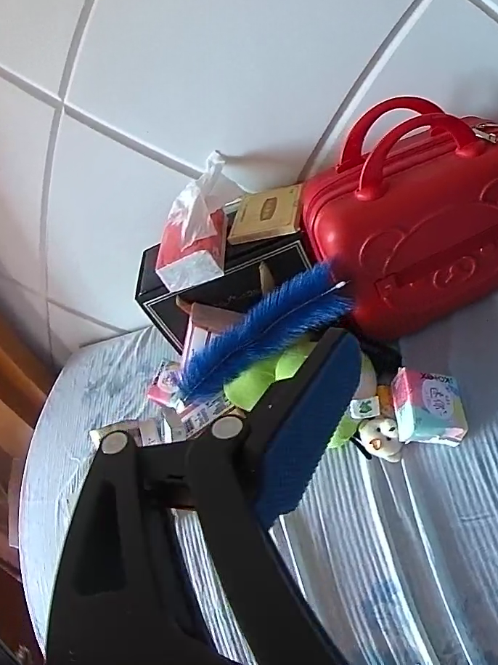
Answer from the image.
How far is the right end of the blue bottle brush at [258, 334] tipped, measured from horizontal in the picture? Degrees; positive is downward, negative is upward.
-36
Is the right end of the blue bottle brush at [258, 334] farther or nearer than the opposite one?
nearer
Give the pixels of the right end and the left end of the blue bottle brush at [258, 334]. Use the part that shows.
[342, 275] and [176, 395]
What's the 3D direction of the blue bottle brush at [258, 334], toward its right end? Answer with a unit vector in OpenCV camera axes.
x=0.69, y=-0.48, z=-0.55
